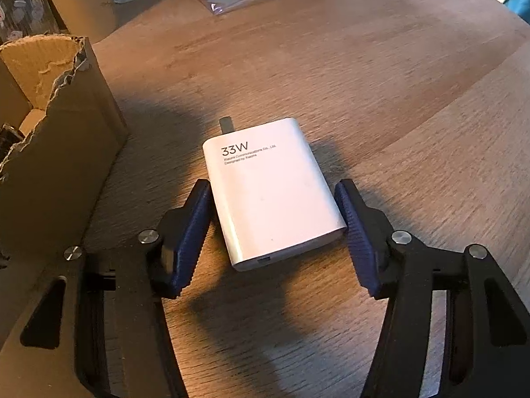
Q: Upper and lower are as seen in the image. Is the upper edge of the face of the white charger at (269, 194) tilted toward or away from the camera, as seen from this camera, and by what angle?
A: 22° away
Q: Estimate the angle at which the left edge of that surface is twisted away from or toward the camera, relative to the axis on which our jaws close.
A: 0°
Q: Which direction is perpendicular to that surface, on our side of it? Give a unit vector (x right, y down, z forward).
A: [-0.02, -0.35, -0.94]
